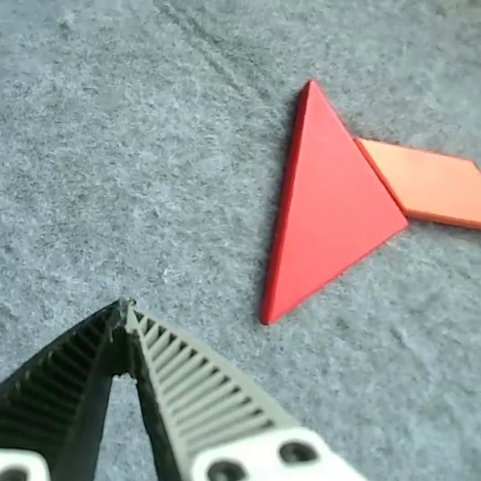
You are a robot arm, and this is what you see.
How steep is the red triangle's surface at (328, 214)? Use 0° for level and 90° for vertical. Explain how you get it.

Normal (right, down, forward): [0.29, -0.13, -0.95]
Up: [0.28, -0.14, -0.95]
Result: 0 deg

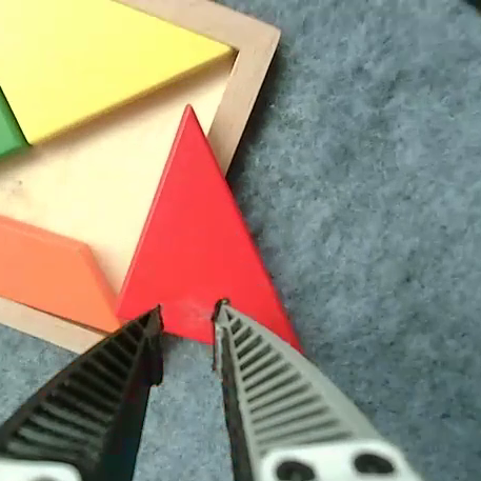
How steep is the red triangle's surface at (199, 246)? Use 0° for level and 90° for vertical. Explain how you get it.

Normal (right, down, forward): [0.06, 0.27, -0.96]
Up: [0.03, 0.19, -0.98]
Result: 5 deg

